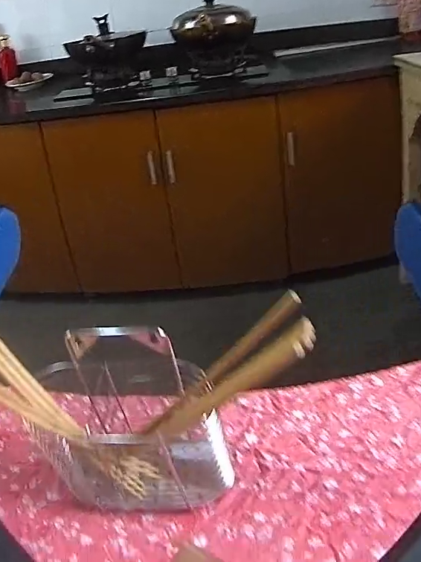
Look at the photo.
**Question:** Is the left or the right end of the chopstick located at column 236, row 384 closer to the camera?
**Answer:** Right.

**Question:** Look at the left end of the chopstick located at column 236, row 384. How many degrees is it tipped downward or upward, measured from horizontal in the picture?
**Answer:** Down by 32 deg.

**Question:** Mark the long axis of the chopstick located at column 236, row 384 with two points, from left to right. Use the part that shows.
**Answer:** column 151, row 431 and column 316, row 330

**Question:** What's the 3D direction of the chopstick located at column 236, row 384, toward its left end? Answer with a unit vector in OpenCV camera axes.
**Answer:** [-0.56, 0.54, 0.62]

